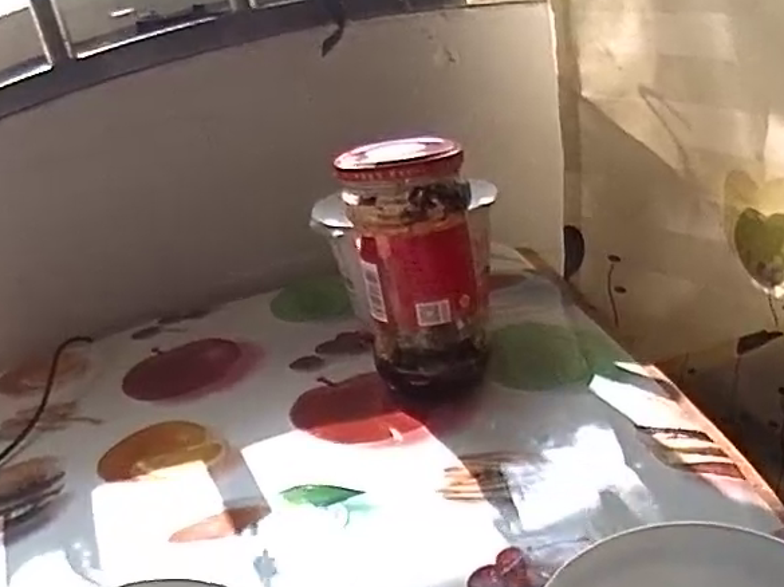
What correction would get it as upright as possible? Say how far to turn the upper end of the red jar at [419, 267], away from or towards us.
0 degrees
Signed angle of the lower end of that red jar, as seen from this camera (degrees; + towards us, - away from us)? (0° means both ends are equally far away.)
-20
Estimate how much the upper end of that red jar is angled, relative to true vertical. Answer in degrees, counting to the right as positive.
-1
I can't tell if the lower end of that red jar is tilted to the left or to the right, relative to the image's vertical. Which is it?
Right
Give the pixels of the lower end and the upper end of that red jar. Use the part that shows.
[441, 397] and [393, 139]
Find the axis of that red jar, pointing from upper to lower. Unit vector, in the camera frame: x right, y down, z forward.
(0.17, 0.92, 0.36)
